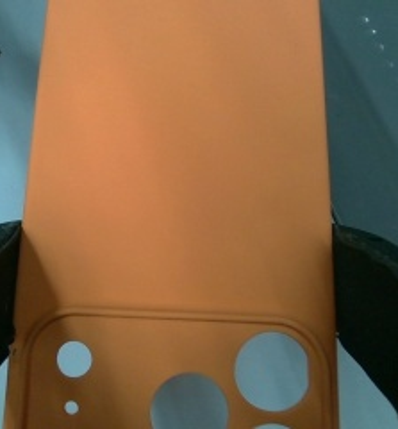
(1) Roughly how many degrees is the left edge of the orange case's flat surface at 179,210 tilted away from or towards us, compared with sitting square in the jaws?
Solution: Away from us by 2°
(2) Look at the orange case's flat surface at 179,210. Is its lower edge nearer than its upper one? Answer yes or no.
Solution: Yes
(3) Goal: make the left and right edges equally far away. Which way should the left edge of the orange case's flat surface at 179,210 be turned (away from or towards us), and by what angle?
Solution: Turn it away from us by 5°
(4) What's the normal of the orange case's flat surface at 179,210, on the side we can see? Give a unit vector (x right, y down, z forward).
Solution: (0.14, -0.20, -0.97)
